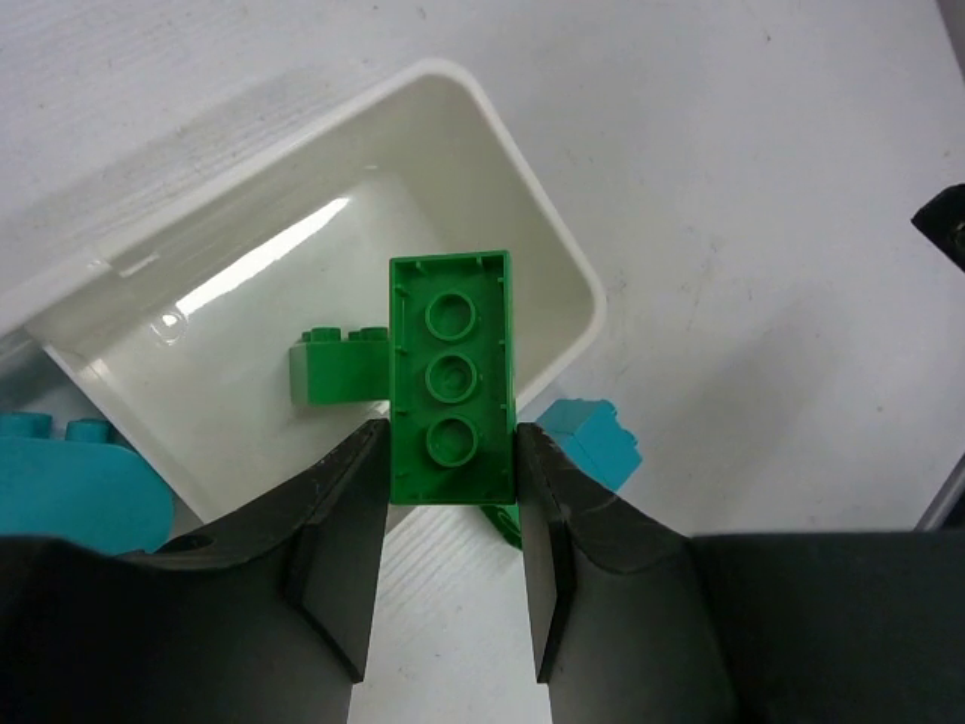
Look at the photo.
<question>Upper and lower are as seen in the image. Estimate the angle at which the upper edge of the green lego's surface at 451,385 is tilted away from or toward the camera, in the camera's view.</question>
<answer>6 degrees away from the camera</answer>
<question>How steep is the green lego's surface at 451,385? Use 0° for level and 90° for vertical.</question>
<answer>34 degrees</answer>
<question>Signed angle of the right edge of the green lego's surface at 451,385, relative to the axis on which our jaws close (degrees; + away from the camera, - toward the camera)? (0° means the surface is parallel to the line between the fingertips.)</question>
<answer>-7</answer>
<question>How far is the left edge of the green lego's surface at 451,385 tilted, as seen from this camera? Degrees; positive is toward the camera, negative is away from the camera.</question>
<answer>-11</answer>
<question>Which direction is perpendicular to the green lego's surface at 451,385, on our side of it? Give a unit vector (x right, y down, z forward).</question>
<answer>x=-0.13, y=-0.15, z=-0.98</answer>
